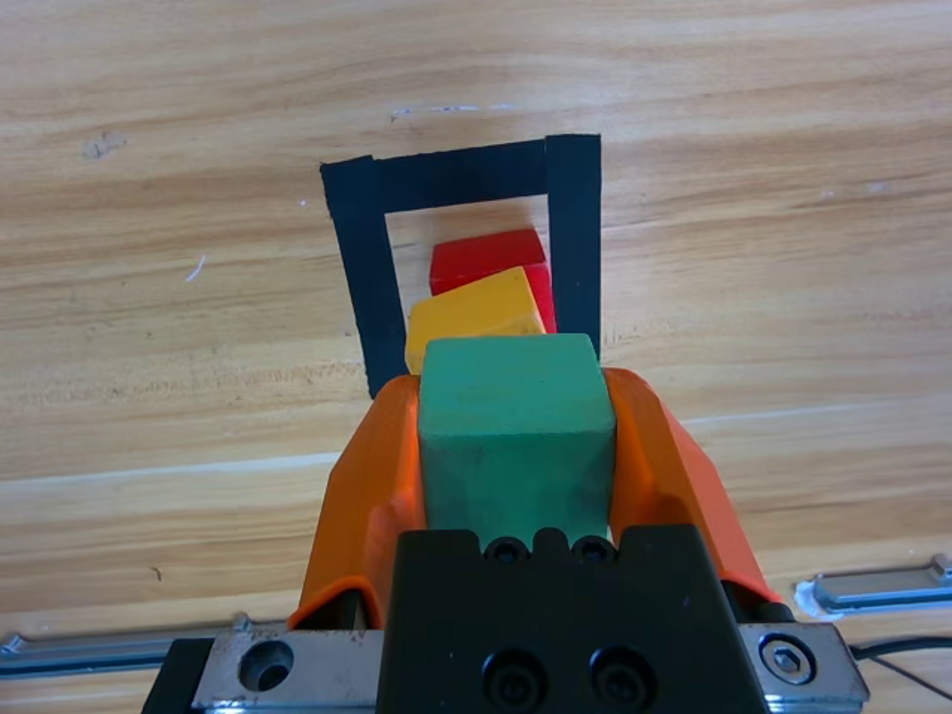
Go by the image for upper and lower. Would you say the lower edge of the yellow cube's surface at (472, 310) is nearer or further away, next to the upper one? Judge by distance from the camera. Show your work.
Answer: Normal (right, down, forward): [-0.35, -0.76, -0.55]
Result: nearer
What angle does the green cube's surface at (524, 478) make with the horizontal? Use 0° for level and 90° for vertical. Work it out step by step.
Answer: Normal (right, down, forward): [0.00, 0.45, -0.89]
Up: [0.01, 0.47, -0.88]
Result: 2°
